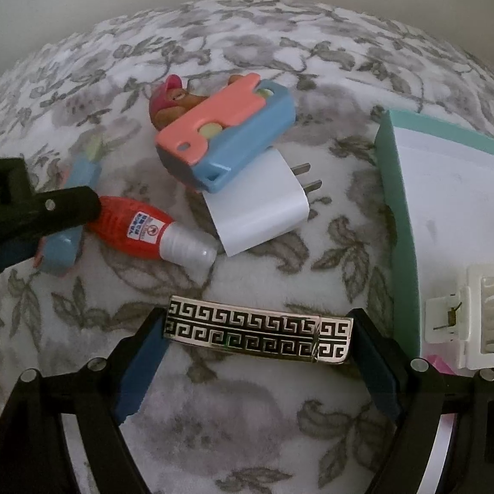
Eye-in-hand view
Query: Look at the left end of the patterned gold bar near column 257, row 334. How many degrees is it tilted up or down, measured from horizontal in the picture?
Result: Up by 8 degrees.
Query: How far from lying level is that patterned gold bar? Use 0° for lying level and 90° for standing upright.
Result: 1 degree.
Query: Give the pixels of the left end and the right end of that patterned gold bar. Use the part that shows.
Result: column 166, row 317 and column 350, row 343
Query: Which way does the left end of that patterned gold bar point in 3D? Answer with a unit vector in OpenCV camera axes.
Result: [-0.98, -0.12, 0.14]
